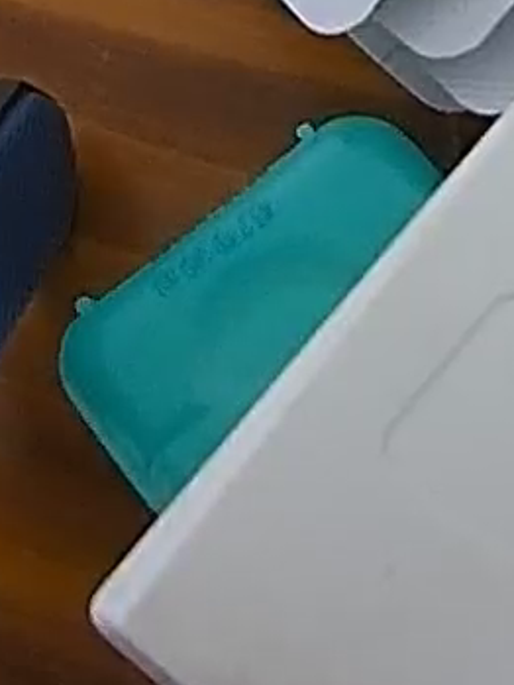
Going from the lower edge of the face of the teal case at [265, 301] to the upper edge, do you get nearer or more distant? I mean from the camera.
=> more distant
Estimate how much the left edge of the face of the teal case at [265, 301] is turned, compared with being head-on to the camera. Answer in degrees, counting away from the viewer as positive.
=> 17
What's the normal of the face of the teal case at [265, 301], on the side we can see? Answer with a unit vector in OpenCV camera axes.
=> x=-0.30, y=-0.18, z=-0.94
